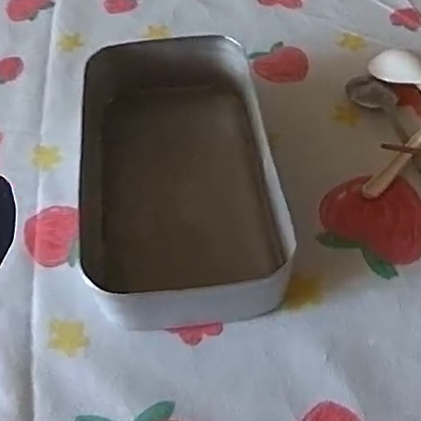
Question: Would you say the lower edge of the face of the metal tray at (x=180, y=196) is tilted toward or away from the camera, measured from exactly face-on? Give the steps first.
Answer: Normal (right, down, forward): x=-0.02, y=-0.53, z=-0.84
Result: toward

